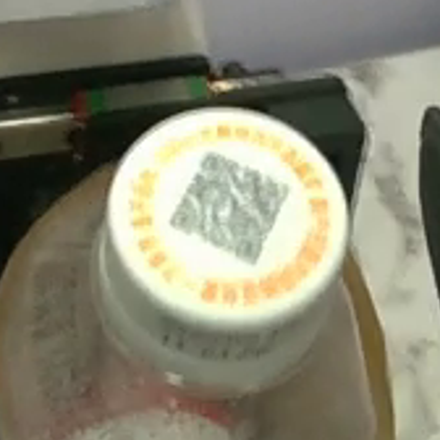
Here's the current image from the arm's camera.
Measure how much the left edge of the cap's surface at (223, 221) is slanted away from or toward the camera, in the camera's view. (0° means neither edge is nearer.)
Toward by 2 deg.
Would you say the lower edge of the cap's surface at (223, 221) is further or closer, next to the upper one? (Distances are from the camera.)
Closer.
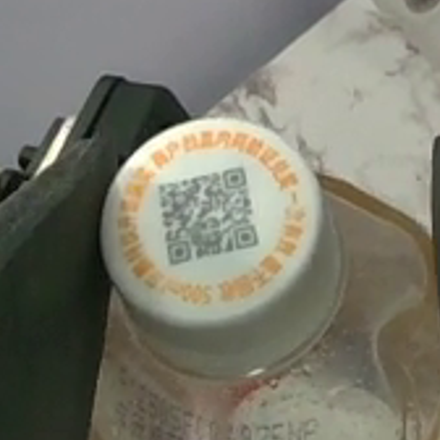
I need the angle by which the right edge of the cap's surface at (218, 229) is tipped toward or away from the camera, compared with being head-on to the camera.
Toward by 11 deg.
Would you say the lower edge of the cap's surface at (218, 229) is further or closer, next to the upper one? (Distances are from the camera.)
Closer.
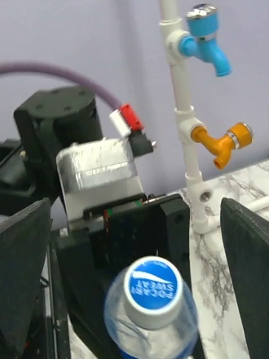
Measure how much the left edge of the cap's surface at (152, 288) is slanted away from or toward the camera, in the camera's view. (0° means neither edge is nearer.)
Away by 6 deg.
